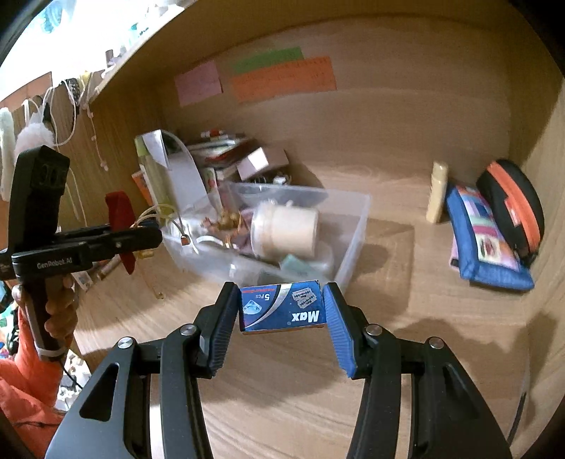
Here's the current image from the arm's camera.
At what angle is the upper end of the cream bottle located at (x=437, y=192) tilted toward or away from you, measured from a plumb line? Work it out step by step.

Ends: upper (x=440, y=162); lower (x=432, y=223)
Axis, lower to upper (right, down, forward): x=-0.20, y=-0.82, z=-0.54
Up: x=-0.17, y=-0.81, z=-0.56
Result: 0°

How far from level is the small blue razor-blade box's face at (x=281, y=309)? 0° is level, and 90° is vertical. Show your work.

Normal (right, down, forward): x=0.01, y=-0.56, z=-0.83
Up: x=-0.17, y=-0.81, z=-0.56
Result: 24°

